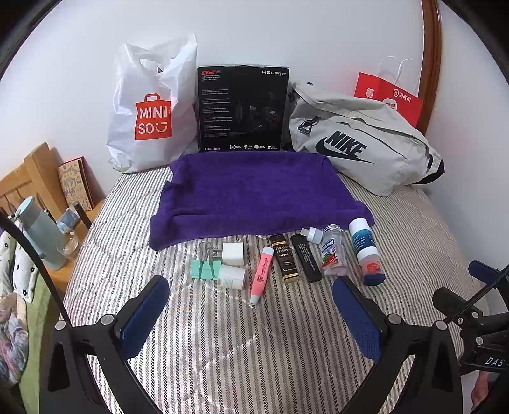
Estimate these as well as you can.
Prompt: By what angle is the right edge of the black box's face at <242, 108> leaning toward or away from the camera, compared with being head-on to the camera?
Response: away by 3°

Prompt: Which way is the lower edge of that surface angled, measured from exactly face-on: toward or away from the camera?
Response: away

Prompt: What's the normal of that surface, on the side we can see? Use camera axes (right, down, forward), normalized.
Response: x=0.11, y=0.67, z=-0.74

